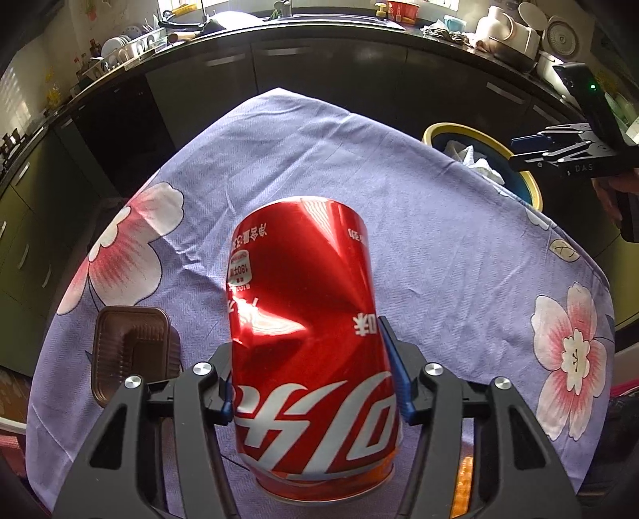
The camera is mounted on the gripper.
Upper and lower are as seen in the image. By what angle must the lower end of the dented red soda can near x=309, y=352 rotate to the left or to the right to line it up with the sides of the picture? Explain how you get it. Ends: lower x=324, y=503; upper x=298, y=196
Result: turn it 5° left
